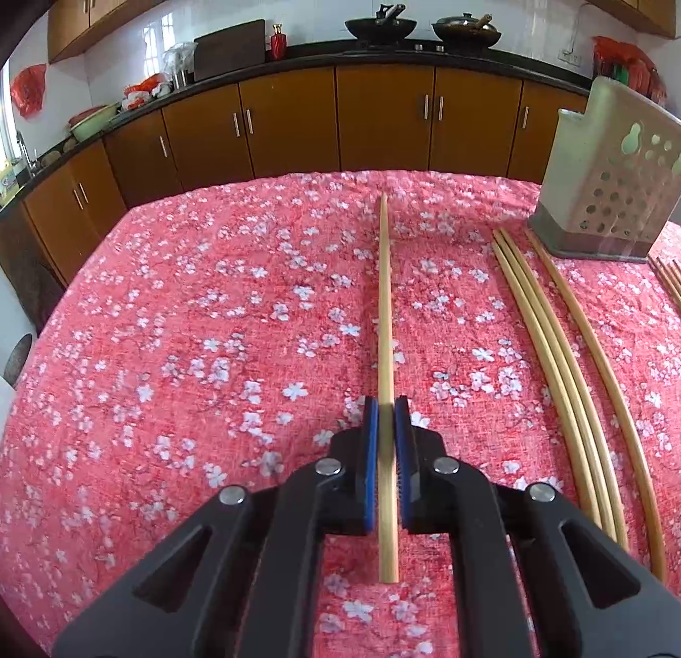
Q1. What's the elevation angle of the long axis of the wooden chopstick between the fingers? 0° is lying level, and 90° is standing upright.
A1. 0°

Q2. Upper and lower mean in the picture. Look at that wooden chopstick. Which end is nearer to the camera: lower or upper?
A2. The lower end

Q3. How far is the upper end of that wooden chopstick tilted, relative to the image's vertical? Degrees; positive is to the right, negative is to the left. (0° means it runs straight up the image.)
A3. -1

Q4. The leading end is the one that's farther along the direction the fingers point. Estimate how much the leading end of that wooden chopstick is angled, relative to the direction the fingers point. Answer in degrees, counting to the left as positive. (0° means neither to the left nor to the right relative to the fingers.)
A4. 1

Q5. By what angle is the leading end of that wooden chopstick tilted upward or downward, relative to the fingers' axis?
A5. 36° upward

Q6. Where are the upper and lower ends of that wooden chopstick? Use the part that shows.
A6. (x=383, y=194) and (x=388, y=582)

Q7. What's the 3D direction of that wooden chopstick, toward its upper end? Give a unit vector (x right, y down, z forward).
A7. [0.08, -0.77, 0.63]

